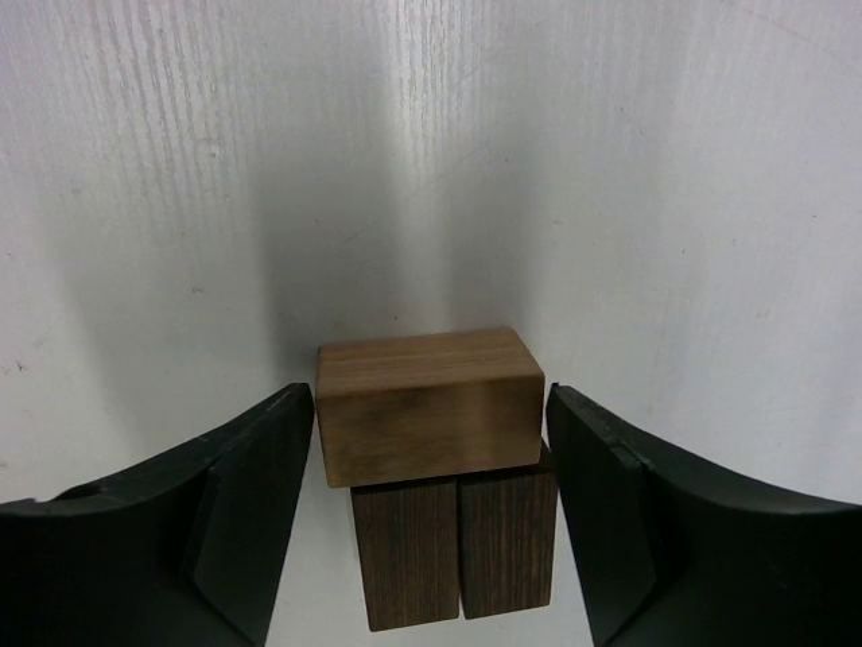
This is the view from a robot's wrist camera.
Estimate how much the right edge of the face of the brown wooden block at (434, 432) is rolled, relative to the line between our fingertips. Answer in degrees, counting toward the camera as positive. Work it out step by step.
Normal (right, down, forward): (0.13, 0.36, -0.93)
Line between the fingertips: (1.00, -0.01, -0.01)
Result: -8
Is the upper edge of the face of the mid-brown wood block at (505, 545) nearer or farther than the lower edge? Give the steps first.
Normal (right, down, forward): (0.15, 0.42, -0.90)
Result: nearer
